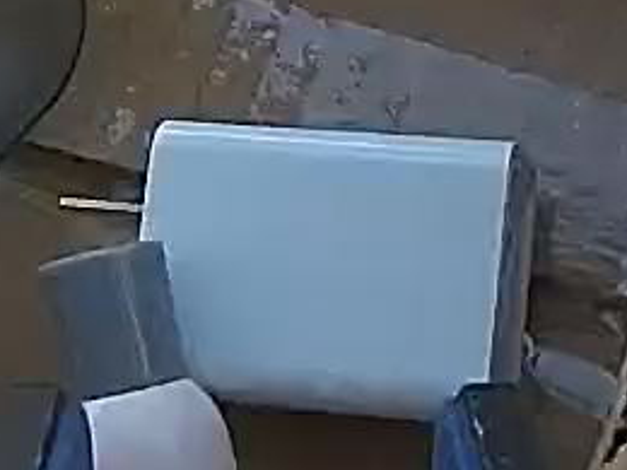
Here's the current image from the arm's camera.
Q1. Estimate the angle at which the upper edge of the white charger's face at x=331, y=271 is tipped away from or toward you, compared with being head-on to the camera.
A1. away from me by 10 degrees

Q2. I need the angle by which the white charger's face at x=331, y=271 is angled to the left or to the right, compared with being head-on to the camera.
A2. to the left by 16 degrees

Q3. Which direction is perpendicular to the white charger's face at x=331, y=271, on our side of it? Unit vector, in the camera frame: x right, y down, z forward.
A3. [-0.28, -0.20, -0.94]

